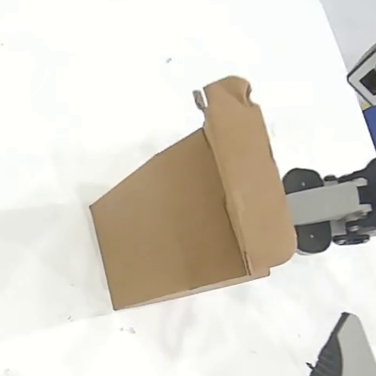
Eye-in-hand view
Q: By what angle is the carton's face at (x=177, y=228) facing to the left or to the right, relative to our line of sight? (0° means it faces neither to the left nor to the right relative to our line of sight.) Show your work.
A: Normal (right, down, forward): x=-0.68, y=0.01, z=-0.73
Result: 45 degrees to the left
